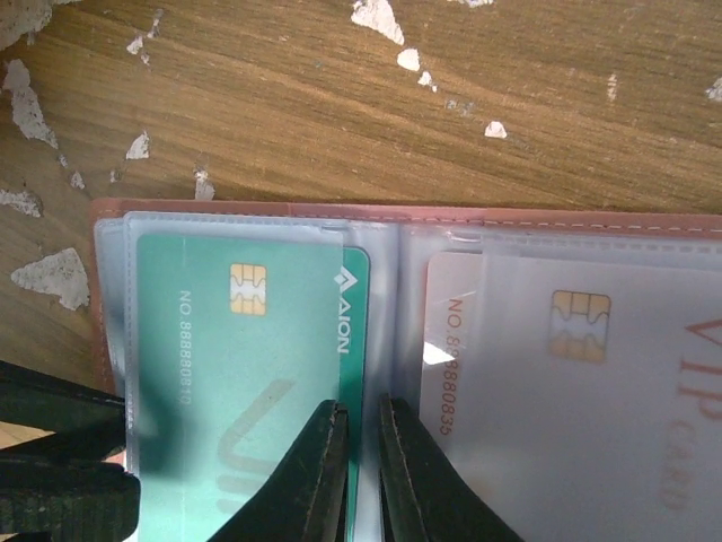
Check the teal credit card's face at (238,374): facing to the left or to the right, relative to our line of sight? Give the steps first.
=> Normal (right, down, forward): (-0.25, 0.10, -0.96)
Result: to the left
